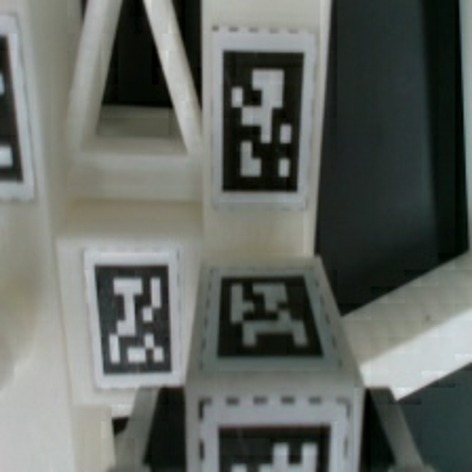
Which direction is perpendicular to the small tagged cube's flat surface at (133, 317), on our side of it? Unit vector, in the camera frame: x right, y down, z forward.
[0.04, 0.38, -0.92]
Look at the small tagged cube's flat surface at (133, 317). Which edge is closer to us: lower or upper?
Upper
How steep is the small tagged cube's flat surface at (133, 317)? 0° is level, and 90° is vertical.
2°
